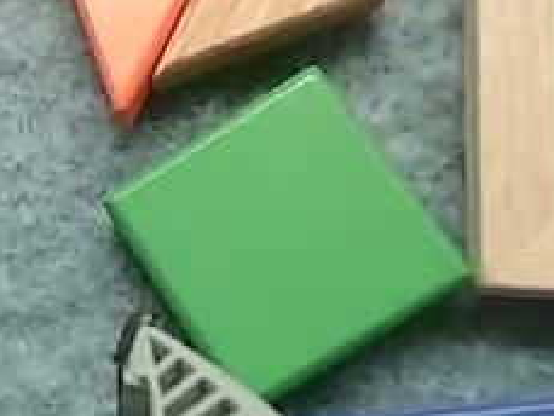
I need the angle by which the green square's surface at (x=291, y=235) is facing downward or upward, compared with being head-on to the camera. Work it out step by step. Normal (right, down, forward): x=0.04, y=-0.22, z=-0.97
Result: up by 11°
